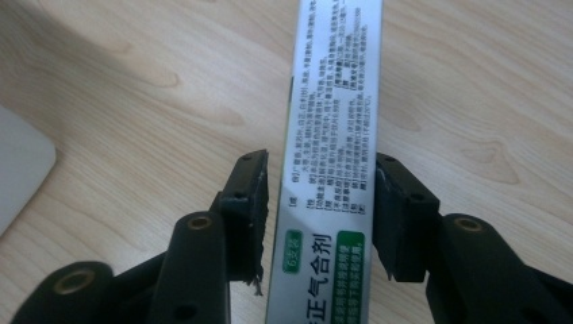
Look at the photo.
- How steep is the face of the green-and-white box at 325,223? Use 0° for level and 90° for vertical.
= 1 degree
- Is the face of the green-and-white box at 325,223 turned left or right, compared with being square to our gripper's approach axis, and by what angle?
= right by 1 degree
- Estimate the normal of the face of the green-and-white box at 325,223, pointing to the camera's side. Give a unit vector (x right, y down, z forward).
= [0.02, -0.22, -0.98]
